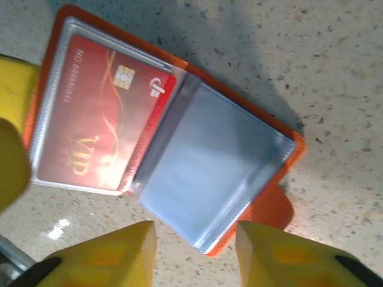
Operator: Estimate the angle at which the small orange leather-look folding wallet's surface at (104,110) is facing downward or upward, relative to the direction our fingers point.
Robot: 9° down
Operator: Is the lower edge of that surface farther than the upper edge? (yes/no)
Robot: Yes
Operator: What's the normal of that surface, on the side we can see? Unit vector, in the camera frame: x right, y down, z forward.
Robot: x=0.32, y=0.53, z=-0.79
